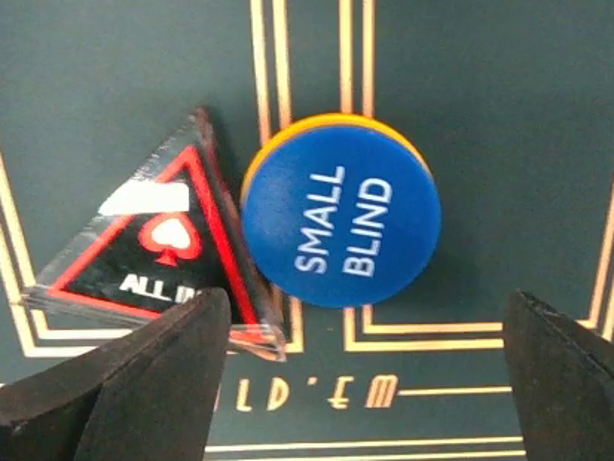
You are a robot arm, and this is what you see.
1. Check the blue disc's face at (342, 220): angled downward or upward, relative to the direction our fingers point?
up
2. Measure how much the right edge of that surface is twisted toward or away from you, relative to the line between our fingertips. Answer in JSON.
{"direction": "away", "degrees": 3}
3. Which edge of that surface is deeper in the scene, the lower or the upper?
lower
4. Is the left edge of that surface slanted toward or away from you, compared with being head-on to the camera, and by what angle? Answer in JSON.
{"direction": "none", "degrees": 0}
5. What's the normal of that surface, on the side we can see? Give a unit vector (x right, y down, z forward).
(-0.06, 0.40, -0.92)
